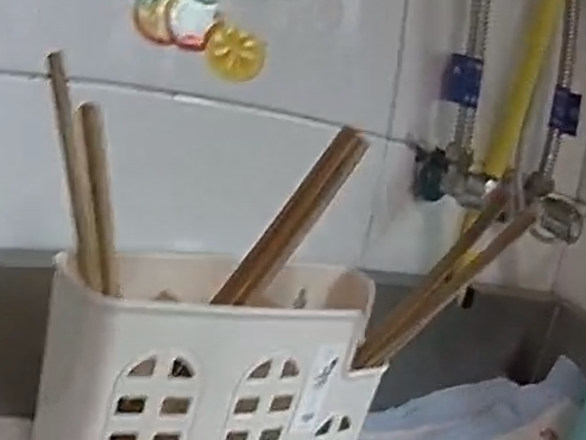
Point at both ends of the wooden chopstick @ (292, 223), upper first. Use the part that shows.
(359, 132) and (222, 312)
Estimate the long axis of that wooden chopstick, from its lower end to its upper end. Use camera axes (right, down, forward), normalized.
(0.62, -0.78, -0.13)
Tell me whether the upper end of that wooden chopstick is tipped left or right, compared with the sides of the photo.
Right
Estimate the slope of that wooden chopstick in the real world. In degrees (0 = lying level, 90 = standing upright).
66°
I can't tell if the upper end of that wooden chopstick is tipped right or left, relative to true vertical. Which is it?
Right
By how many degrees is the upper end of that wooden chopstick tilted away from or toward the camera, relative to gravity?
Away by 2°
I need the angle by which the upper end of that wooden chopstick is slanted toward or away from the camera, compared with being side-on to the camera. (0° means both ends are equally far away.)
Toward by 8°
